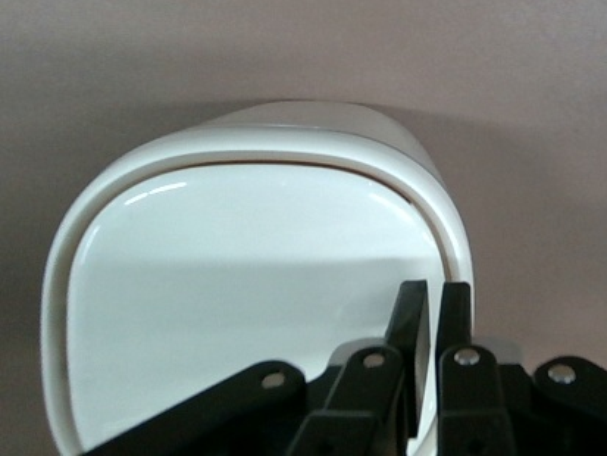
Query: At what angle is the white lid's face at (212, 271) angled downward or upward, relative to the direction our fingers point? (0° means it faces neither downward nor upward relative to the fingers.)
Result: 1 deg upward
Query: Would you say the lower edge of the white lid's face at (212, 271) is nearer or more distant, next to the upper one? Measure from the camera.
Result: more distant
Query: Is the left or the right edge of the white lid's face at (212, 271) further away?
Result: the left edge
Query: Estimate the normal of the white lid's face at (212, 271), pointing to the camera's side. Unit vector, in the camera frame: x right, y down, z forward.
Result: (-0.14, 0.31, -0.94)
